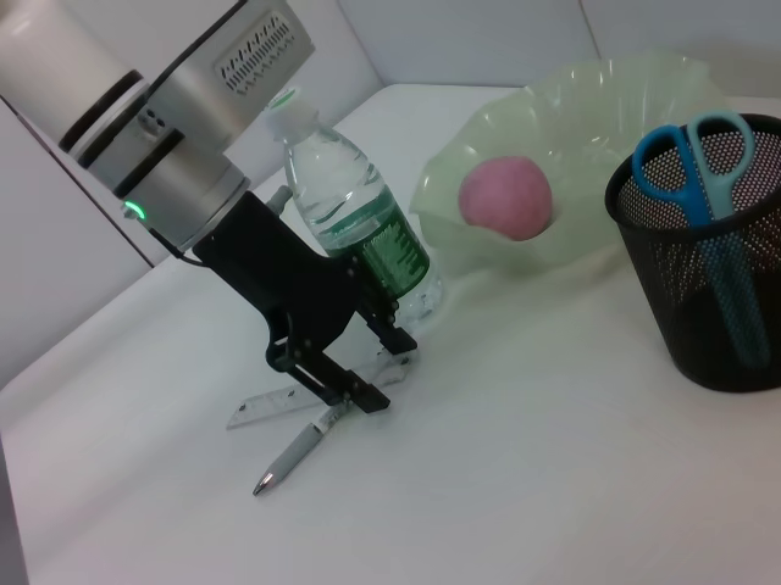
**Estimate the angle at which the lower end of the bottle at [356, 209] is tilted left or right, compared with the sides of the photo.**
38 degrees right

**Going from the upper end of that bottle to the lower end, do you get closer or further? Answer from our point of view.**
Further

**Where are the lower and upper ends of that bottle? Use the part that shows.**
[437, 311] and [271, 101]

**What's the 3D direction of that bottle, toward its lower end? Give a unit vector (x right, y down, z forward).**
x=0.59, y=0.72, z=0.36

